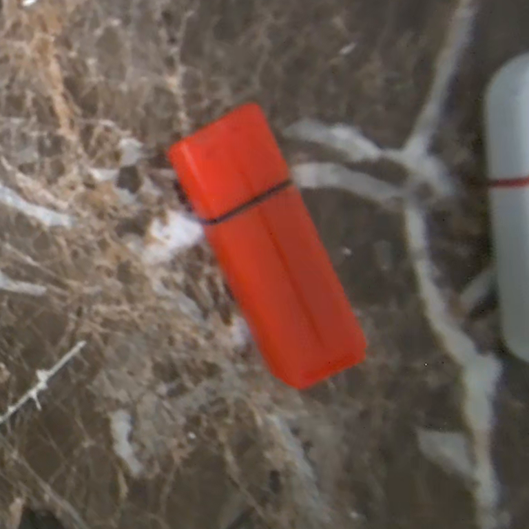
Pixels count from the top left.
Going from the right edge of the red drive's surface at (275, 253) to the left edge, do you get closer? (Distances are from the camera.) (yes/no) Yes
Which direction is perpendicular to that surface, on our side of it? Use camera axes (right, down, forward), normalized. x=0.49, y=0.13, z=-0.86
